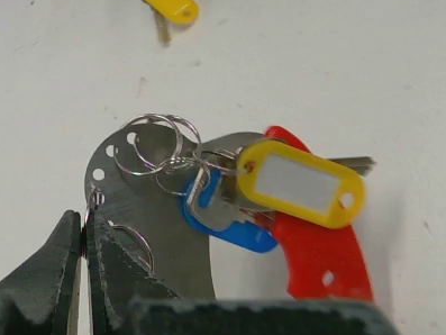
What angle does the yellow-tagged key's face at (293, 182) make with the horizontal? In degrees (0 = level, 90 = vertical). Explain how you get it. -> Normal (right, down, forward): [0.35, 0.04, -0.94]
Up: [-0.54, -0.30, -0.78]
Result: 58°
